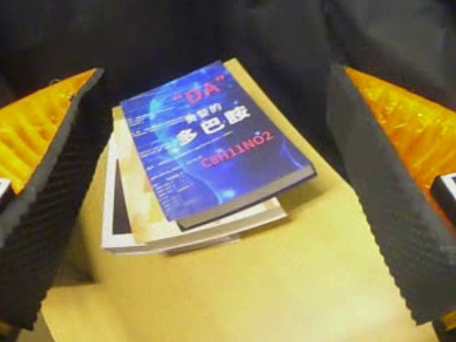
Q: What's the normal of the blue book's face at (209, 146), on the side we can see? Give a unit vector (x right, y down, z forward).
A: [-0.32, -0.48, -0.82]
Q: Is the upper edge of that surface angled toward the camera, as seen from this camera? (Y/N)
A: N
